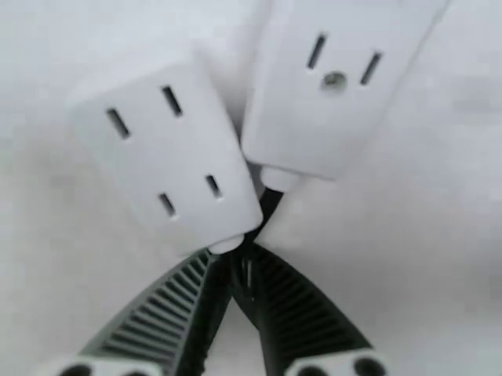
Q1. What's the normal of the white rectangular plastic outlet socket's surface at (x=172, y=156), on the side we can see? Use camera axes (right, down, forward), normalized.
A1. [0.19, 0.57, -0.80]

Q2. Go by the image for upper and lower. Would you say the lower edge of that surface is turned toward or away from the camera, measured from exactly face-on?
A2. away

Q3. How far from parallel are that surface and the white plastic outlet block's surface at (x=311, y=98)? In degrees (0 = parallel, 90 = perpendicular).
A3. 11 degrees

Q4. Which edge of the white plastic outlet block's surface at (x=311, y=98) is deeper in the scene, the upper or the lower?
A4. lower

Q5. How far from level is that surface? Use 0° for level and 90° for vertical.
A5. 11 degrees

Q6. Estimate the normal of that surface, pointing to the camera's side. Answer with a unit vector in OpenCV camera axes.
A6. [-0.01, 0.58, -0.82]

